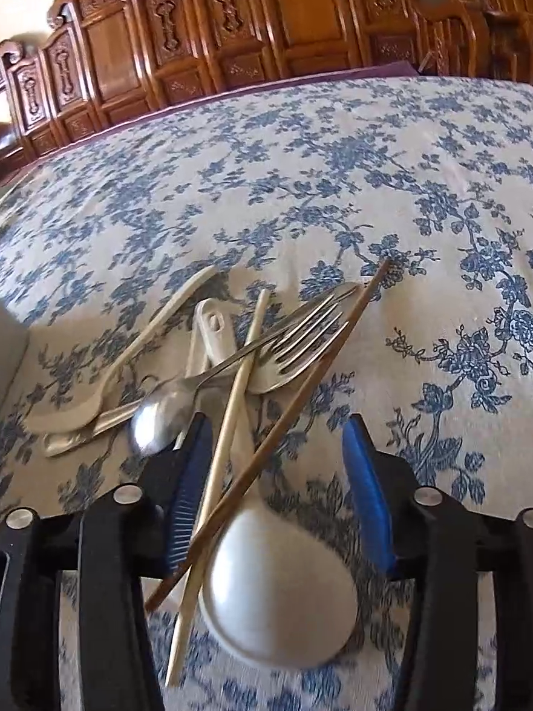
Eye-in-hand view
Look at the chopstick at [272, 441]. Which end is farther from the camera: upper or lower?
Upper.

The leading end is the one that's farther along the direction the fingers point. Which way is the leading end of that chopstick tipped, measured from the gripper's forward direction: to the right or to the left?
Right.

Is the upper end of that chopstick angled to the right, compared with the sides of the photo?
Yes.

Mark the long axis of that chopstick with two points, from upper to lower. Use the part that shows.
[387, 259] and [148, 613]

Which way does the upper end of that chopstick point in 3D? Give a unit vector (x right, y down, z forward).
[0.52, -0.66, 0.54]

